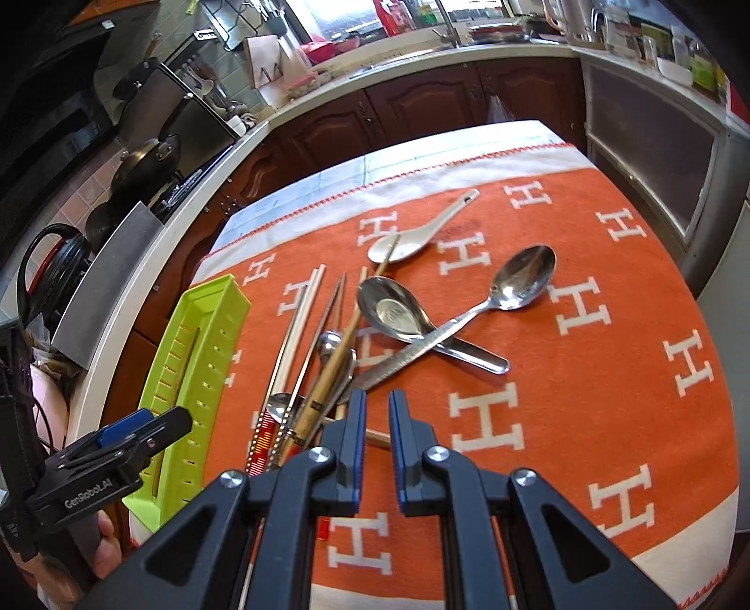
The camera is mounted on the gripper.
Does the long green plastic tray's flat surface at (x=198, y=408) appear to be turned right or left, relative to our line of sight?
Right
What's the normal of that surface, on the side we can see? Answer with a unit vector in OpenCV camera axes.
x=0.96, y=-0.07, z=-0.25
